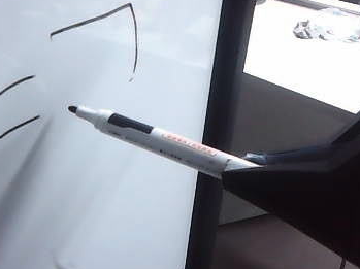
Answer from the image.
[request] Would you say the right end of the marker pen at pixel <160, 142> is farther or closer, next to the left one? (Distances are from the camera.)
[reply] Closer
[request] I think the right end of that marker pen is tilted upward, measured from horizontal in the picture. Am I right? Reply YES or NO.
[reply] NO
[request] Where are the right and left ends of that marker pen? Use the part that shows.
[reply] <254, 177> and <68, 108>
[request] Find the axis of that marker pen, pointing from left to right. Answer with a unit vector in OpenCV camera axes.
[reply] x=0.90, y=0.32, z=-0.28
